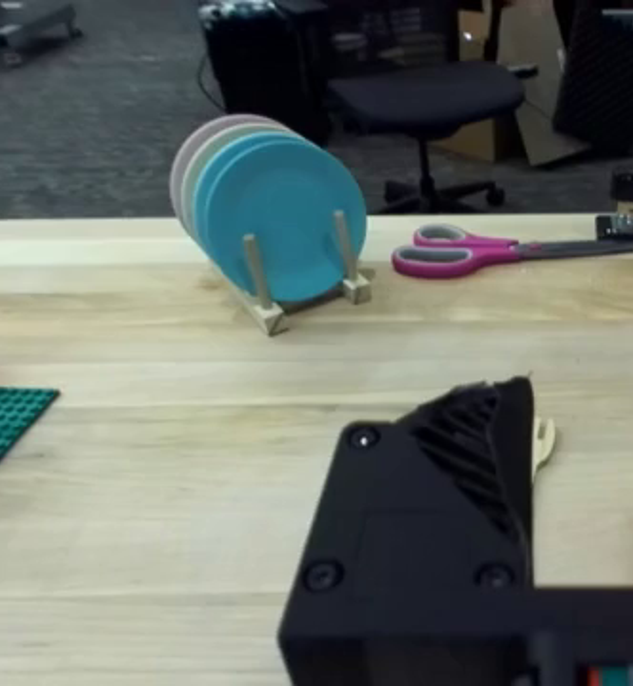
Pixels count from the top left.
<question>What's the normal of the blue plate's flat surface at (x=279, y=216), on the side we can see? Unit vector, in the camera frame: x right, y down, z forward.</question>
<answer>x=0.39, y=0.31, z=-0.87</answer>
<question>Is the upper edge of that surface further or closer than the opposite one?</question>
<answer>closer</answer>
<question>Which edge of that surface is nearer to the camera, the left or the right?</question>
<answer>the left edge</answer>
